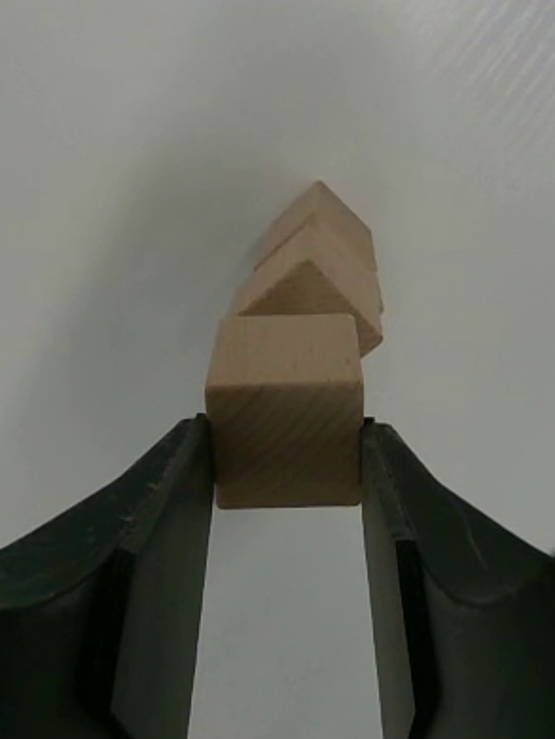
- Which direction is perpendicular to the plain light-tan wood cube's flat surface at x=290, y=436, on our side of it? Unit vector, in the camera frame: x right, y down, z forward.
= (-0.08, 0.42, -0.90)
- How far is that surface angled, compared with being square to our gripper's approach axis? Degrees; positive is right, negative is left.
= -2
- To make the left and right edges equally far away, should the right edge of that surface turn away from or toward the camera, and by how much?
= turn it 4 degrees away from the camera
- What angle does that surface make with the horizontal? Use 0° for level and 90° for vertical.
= 2 degrees
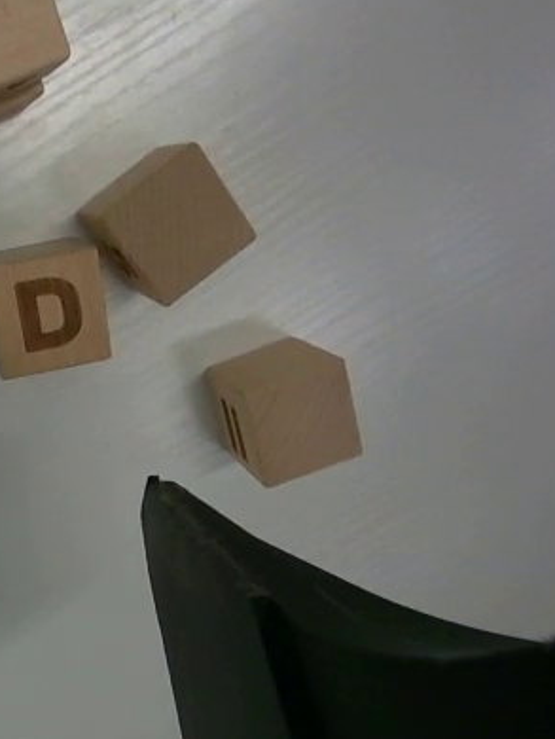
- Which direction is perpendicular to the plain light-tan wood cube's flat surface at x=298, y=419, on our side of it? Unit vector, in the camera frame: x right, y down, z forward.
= (0.39, 0.24, -0.89)
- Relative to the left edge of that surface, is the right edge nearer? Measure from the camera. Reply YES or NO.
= NO
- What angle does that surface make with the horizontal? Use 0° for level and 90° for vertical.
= 2 degrees
